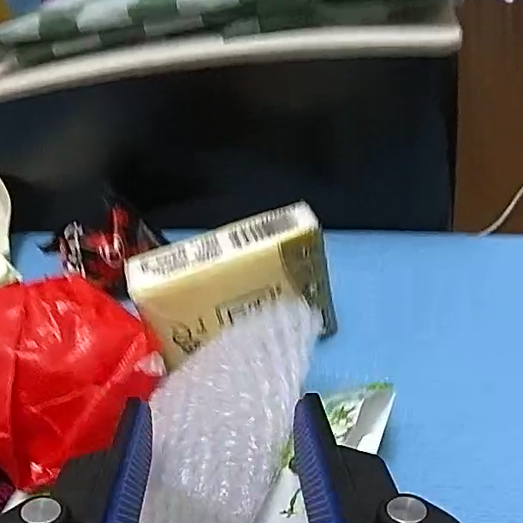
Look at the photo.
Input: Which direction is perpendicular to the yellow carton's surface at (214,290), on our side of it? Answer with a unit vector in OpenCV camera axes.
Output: x=0.21, y=0.25, z=-0.94
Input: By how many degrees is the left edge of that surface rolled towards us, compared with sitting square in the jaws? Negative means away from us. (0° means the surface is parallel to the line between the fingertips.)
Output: 8
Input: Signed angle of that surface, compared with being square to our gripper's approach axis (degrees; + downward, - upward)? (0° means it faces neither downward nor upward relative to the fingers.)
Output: 3
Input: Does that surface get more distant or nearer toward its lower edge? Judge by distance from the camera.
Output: more distant
